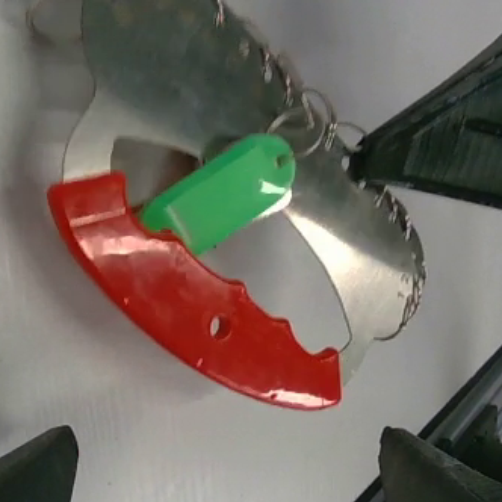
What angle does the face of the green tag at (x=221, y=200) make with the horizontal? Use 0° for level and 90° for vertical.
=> 32 deg.
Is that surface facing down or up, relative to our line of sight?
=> Down.
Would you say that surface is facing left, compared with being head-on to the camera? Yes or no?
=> No.
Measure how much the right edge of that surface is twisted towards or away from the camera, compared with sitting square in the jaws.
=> Away from the camera by 24 deg.
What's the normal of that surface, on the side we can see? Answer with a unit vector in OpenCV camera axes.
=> x=0.44, y=0.21, z=-0.88
